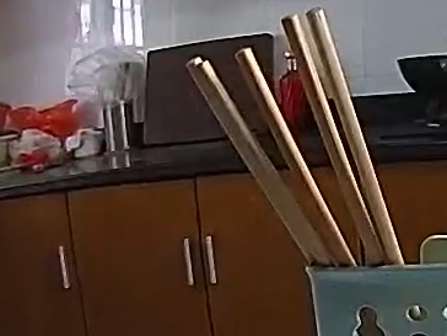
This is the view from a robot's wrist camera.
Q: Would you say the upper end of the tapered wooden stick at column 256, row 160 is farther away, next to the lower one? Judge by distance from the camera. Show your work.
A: Ends: upper column 193, row 57; lower column 322, row 263
Axis, lower to upper (right, down, forward): x=-0.54, y=-0.81, z=-0.23
Result: no
